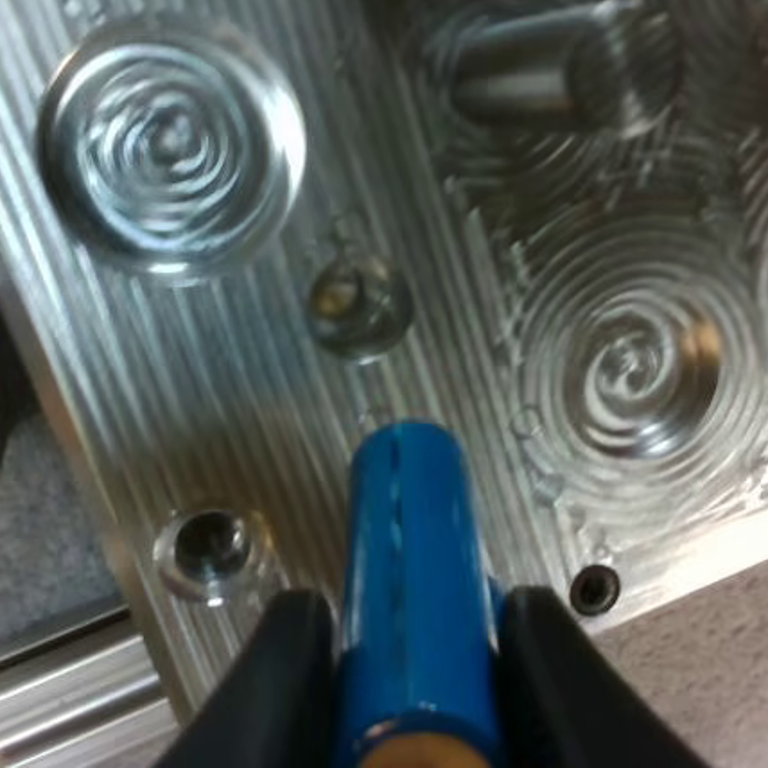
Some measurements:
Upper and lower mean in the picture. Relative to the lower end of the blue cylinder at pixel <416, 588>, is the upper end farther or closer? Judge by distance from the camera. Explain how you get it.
Ends: upper <407, 423>; lower <425, 765>
Axis, lower to upper (right, down, forward): (0.00, -0.36, 0.93)
Result: farther
